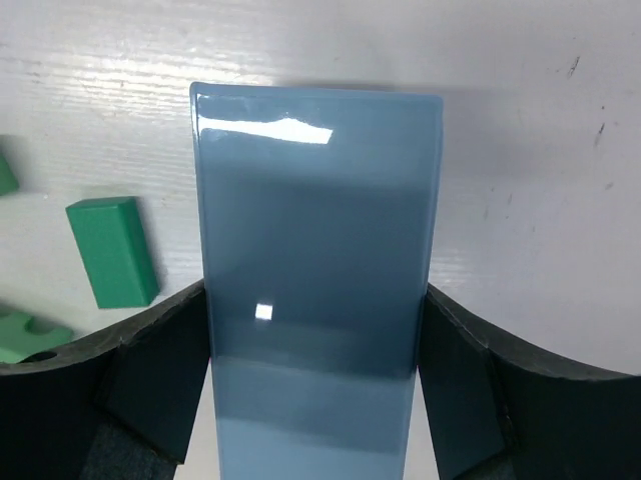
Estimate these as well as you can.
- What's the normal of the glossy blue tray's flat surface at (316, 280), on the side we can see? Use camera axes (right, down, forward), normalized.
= x=-0.09, y=0.30, z=-0.95
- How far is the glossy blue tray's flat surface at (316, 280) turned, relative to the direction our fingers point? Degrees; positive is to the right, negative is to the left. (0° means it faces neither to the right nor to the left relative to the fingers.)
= -4
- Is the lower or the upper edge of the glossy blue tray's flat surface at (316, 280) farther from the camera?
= The lower edge.
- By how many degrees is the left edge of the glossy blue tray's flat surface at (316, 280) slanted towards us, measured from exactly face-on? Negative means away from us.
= -6
